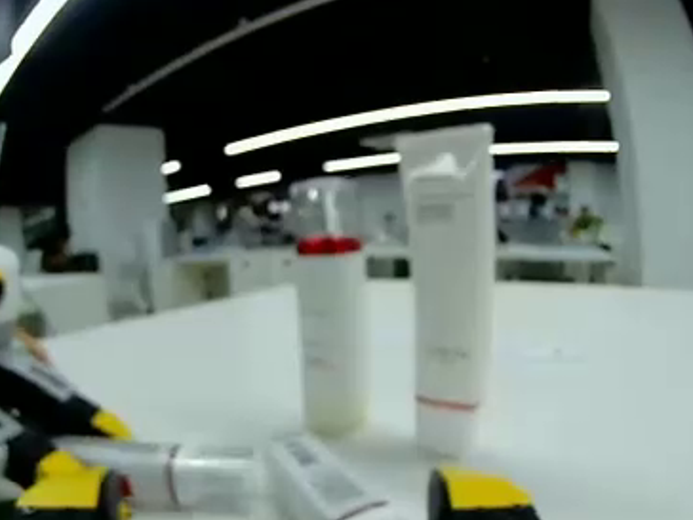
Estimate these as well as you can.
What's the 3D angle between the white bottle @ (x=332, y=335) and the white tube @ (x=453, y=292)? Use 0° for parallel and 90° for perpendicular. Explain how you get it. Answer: Ends: upper (x=326, y=236); lower (x=335, y=435)
Axis, lower to upper (right, down, forward): x=-0.06, y=-1.00, z=-0.06
Other ends: upper (x=440, y=128); lower (x=445, y=456)
Other axis, lower to upper: x=-0.05, y=-1.00, z=-0.01
Result: 3°.
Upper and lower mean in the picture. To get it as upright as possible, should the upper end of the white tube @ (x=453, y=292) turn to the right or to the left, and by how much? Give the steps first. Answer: Ends: upper (x=440, y=128); lower (x=445, y=456)
Axis, lower to upper (right, down, forward): x=-0.05, y=-1.00, z=-0.01
Up: x=-0.04, y=-1.00, z=-0.06
Result: Turn it 1° to the right.
